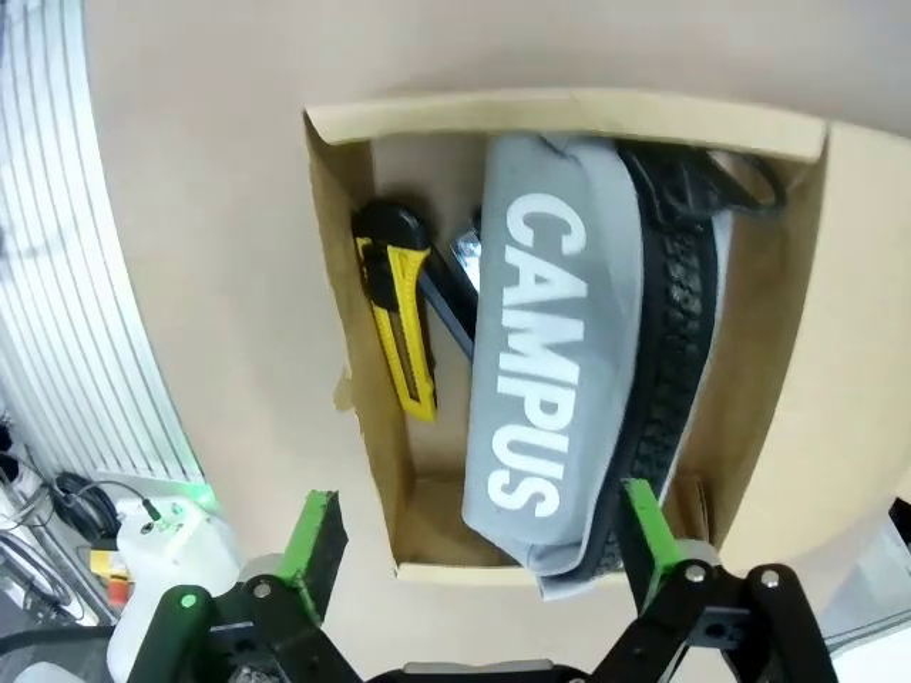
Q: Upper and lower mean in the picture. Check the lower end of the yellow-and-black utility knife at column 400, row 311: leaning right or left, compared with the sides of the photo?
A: right
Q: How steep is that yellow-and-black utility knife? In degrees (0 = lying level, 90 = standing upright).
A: 14 degrees
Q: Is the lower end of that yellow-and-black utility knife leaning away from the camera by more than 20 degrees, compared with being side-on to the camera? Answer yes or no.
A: yes
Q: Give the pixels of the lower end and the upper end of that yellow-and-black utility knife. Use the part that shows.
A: column 419, row 422 and column 381, row 198
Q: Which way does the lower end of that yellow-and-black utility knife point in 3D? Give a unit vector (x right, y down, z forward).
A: x=0.06, y=0.74, z=0.67
